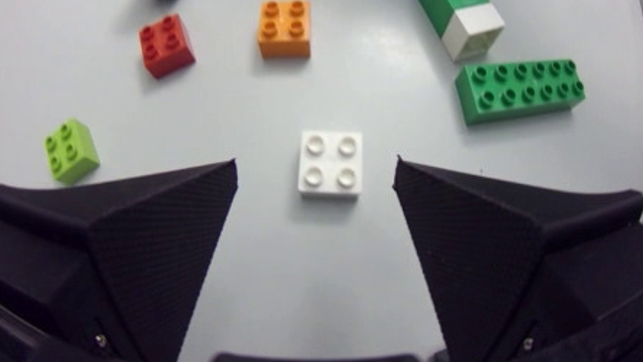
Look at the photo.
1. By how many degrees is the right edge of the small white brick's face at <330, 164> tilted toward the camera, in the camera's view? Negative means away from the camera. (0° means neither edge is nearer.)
-3
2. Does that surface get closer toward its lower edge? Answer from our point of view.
yes
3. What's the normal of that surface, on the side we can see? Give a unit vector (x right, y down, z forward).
[0.03, -0.16, -0.99]
